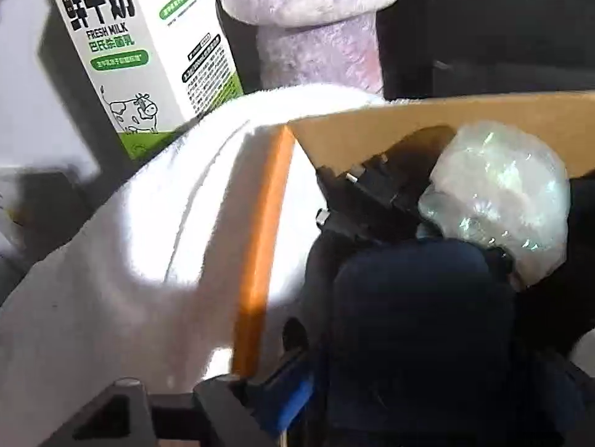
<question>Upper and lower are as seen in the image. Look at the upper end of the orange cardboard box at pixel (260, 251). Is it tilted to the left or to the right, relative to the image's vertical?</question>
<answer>Right</answer>
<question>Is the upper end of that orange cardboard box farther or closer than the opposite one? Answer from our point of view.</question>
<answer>Farther</answer>
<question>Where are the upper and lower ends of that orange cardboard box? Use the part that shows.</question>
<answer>(285, 126) and (243, 378)</answer>
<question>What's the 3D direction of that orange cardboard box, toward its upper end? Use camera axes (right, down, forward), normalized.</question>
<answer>x=0.12, y=-0.84, z=0.53</answer>
